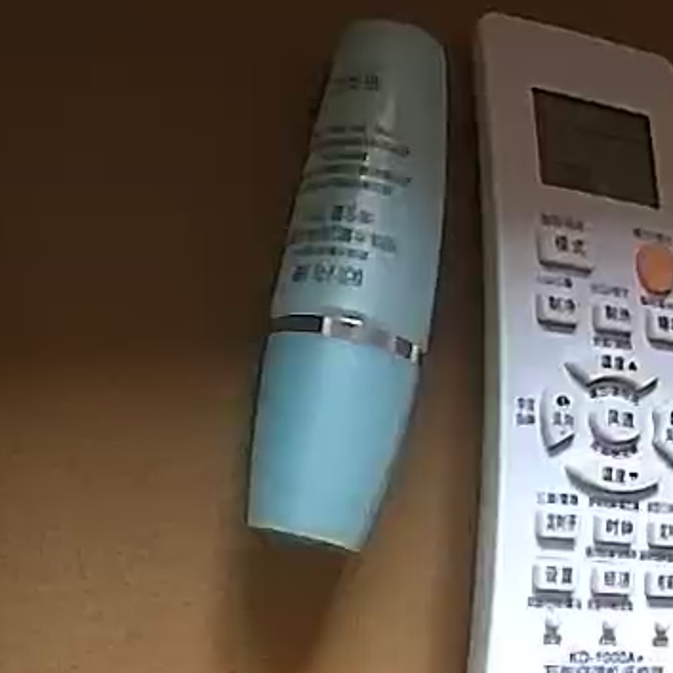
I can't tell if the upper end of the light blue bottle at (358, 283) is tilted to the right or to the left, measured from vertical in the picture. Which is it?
Right
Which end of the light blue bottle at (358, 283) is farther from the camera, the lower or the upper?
Upper
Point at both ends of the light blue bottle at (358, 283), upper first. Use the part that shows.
(393, 21) and (306, 543)
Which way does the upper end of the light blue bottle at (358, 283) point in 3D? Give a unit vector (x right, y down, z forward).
(0.19, -0.96, 0.21)
